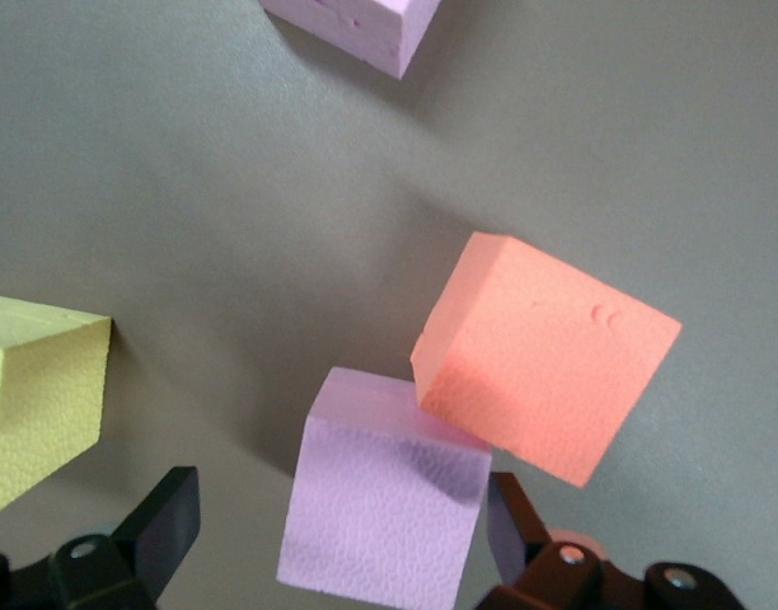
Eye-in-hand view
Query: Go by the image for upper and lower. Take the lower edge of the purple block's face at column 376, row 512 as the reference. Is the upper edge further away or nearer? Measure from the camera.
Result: Nearer.
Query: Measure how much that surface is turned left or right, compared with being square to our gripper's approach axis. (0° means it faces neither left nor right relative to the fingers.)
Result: Left by 2°.
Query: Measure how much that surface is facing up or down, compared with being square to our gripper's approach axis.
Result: Down by 4°.
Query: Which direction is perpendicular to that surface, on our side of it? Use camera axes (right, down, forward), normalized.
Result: x=-0.02, y=0.14, z=-0.99
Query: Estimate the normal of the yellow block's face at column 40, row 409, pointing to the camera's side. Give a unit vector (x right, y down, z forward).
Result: x=0.98, y=0.19, z=0.00
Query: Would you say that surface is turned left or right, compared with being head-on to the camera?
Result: Right.
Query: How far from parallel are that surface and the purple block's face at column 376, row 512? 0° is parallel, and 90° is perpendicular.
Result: 89°.
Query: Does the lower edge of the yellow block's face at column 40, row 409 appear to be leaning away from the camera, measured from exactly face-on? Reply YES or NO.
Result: YES
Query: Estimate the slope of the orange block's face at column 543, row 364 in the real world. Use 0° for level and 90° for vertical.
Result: 1°.
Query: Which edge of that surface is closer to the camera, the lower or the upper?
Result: Upper.
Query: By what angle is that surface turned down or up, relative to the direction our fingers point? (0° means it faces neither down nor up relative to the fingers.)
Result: Down by 3°.
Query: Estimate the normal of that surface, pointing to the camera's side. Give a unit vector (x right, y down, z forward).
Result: x=-0.01, y=0.13, z=-0.99
